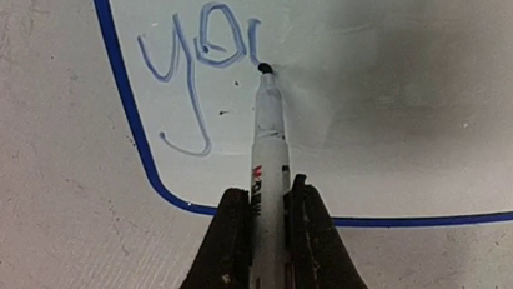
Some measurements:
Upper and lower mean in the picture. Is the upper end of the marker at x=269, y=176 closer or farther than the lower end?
farther

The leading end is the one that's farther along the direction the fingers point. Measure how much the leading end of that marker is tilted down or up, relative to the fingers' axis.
6° down

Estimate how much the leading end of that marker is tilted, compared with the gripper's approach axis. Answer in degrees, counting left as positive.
0

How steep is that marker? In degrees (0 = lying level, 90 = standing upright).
34°

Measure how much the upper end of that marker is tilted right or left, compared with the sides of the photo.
1° left

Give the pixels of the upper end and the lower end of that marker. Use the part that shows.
x=268, y=64 and x=270, y=288

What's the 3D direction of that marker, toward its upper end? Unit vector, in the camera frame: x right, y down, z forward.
[0.02, -0.66, 0.75]

